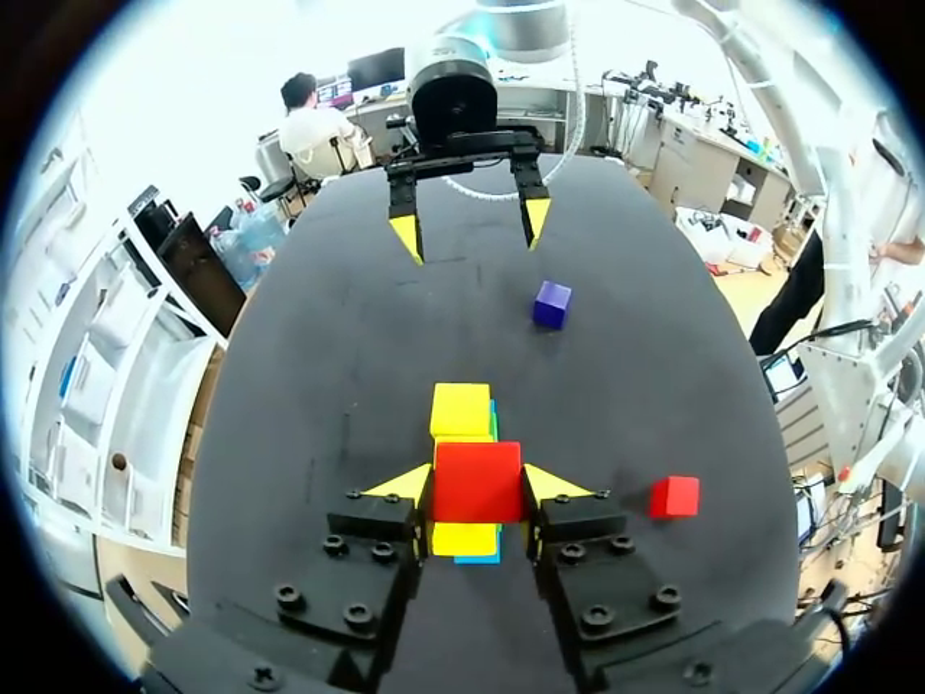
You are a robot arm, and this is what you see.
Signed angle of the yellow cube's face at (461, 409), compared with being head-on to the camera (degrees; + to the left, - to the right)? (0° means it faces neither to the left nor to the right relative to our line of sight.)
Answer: 4
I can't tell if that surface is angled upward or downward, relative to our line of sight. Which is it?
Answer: up
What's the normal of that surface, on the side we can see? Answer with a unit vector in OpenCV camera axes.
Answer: (-0.05, -0.56, -0.83)
